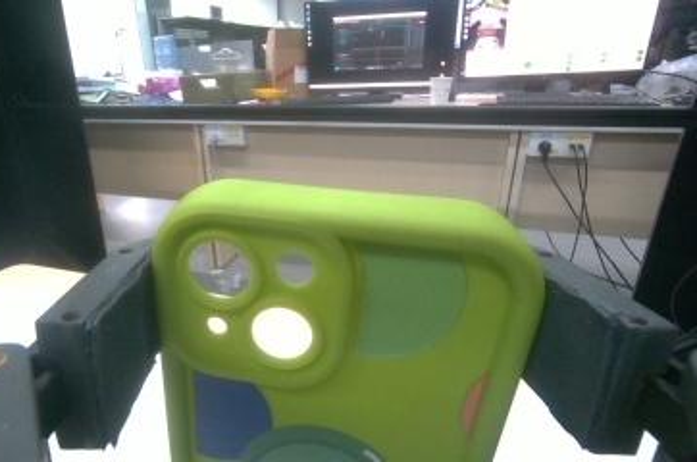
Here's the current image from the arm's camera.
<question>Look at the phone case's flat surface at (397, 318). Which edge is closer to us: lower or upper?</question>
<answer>The upper edge.</answer>
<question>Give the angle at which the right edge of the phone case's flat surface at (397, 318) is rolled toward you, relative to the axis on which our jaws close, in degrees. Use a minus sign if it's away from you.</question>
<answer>6</answer>
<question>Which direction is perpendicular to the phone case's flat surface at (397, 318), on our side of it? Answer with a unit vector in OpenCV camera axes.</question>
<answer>(0.03, 0.26, -0.96)</answer>
